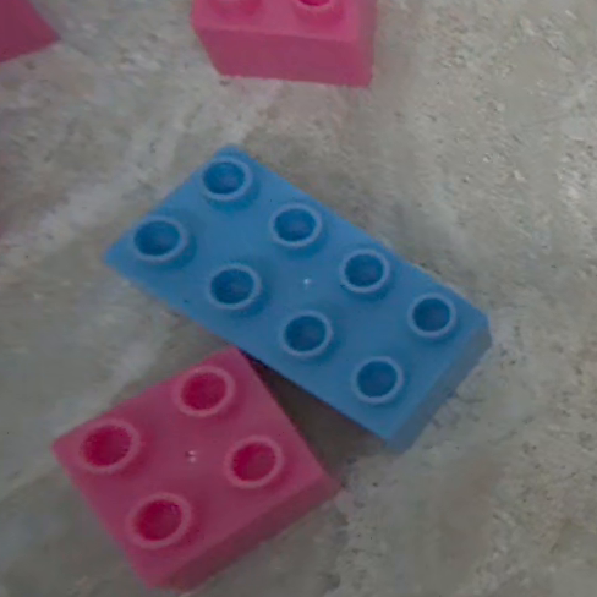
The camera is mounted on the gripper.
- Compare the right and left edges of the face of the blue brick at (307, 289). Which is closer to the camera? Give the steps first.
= Normal (right, down, forward): [-0.22, -0.35, -0.91]
Result: right
